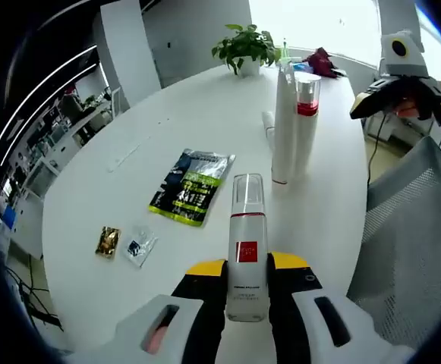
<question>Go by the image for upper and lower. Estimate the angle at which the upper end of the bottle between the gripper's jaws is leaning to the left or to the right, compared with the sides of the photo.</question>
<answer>1° to the right.</answer>
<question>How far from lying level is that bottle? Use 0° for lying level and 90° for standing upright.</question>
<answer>5°.</answer>
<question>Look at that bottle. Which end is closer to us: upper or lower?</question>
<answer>The lower end.</answer>
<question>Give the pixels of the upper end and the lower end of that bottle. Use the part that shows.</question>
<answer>column 248, row 174 and column 246, row 321</answer>
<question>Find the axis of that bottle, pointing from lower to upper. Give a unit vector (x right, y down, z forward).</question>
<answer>(0.09, -0.82, 0.56)</answer>
